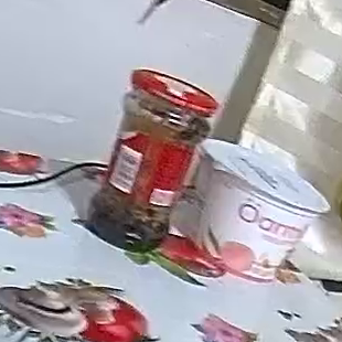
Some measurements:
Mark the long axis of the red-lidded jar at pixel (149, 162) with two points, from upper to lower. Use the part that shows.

(181, 79) and (116, 245)

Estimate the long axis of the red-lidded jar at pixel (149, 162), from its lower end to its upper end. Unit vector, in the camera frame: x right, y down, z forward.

x=0.38, y=-0.88, z=-0.28

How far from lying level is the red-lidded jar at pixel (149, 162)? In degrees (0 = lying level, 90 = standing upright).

88 deg

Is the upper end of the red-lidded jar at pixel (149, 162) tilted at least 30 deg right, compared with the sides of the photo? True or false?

False

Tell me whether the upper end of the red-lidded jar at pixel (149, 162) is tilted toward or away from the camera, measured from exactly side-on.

Toward

